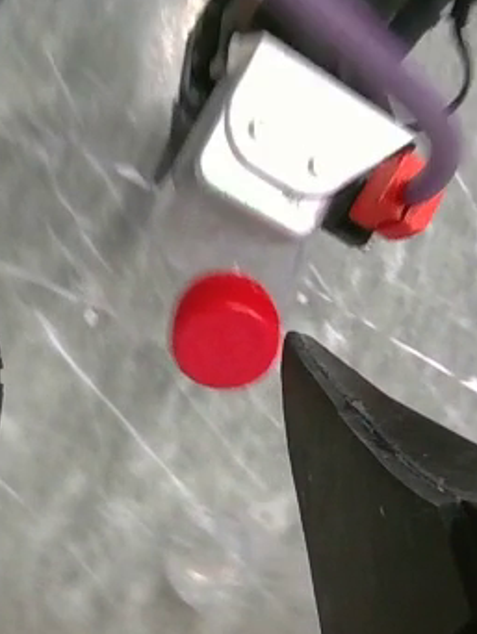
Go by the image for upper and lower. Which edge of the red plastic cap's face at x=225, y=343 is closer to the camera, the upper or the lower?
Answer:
the upper edge
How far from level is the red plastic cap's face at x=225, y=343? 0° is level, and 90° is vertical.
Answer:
33°
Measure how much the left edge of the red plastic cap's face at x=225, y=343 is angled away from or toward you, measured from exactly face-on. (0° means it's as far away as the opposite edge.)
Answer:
away from me by 1°
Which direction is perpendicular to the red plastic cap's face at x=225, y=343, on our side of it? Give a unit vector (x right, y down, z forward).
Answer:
x=0.00, y=0.51, z=-0.86
